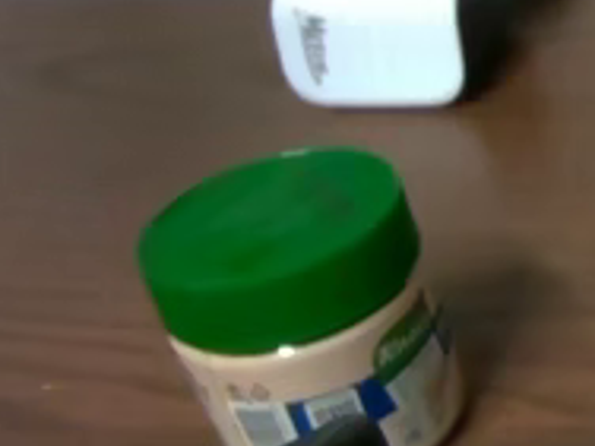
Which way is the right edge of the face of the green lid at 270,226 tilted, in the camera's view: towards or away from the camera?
Towards
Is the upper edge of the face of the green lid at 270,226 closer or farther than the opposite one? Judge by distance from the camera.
Farther
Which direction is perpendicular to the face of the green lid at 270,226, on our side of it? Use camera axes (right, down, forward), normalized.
(-0.32, -0.81, -0.49)
